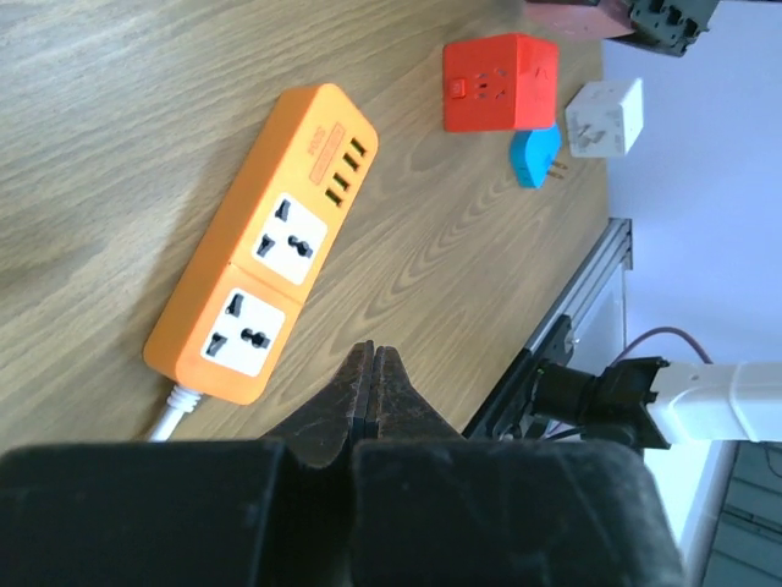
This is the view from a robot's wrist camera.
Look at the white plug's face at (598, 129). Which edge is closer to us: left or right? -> right
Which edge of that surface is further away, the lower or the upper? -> lower
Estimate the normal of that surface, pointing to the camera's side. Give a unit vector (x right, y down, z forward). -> x=-0.59, y=0.63, z=-0.50
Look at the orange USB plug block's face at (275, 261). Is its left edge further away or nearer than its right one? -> nearer
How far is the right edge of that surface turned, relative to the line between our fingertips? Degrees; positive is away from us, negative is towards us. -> 48
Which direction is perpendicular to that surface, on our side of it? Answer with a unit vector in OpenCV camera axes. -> x=0.74, y=0.18, z=-0.64
